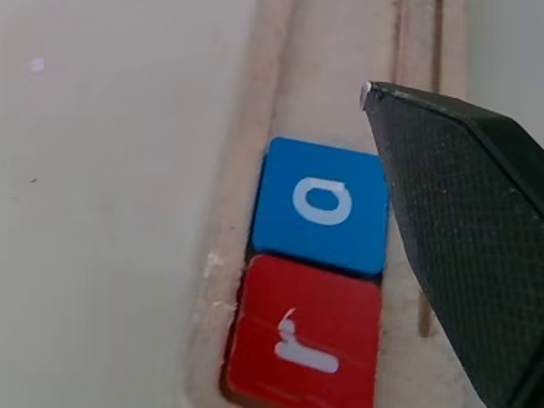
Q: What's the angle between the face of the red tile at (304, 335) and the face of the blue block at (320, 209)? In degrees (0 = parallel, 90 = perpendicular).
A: 2°.
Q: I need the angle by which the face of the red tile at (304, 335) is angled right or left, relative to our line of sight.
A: Right by 9°.
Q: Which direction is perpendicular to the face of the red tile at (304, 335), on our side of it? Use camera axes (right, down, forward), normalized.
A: x=0.10, y=-0.30, z=-0.95
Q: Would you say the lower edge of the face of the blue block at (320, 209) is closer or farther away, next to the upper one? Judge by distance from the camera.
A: Closer.
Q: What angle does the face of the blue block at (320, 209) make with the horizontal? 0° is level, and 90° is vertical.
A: 2°.
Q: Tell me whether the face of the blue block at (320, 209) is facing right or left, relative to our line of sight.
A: Right.
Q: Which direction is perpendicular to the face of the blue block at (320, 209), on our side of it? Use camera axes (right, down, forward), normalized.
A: x=0.08, y=-0.30, z=-0.95
